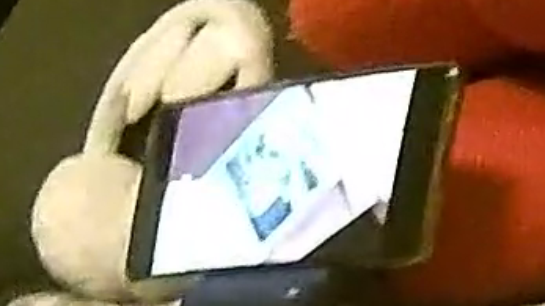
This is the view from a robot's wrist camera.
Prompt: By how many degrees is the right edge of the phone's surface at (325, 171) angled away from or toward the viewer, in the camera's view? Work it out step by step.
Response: Normal (right, down, forward): [-0.62, -0.26, -0.74]
Result: 37° toward

